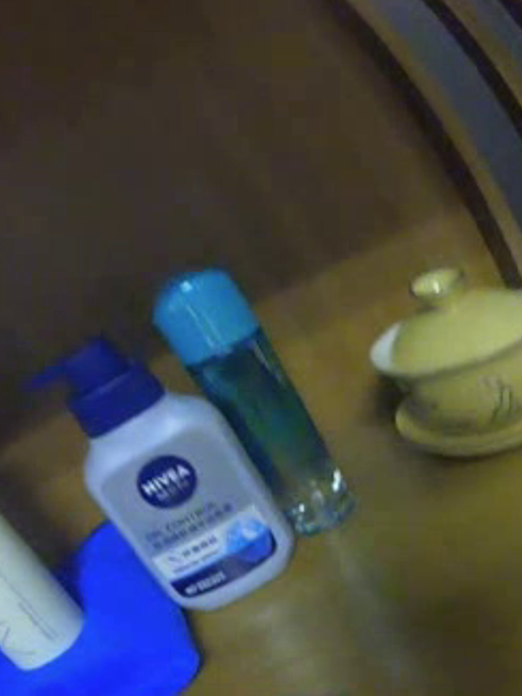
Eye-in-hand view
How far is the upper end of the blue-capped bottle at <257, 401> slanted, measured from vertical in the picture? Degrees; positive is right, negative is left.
-32
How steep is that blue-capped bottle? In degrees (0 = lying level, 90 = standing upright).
85 degrees
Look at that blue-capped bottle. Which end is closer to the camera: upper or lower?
upper
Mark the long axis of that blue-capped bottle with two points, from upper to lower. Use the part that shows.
<177, 277> and <331, 527>
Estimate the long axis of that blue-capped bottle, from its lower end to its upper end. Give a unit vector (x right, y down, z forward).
x=-0.45, y=-0.87, z=-0.22
